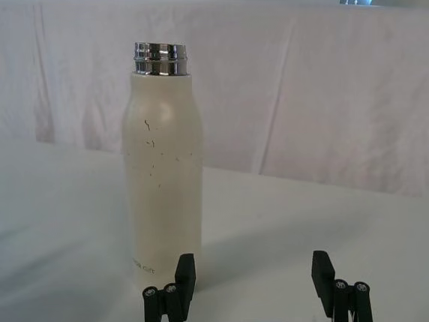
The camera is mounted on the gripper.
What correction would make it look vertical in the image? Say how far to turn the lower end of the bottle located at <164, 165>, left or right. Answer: turn it 1° left
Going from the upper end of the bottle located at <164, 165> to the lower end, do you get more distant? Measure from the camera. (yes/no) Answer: yes
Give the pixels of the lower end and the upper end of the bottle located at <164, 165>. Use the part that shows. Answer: <167, 287> and <161, 43>
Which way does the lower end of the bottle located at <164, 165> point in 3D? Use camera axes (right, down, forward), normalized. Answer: [-0.04, 0.95, 0.32]
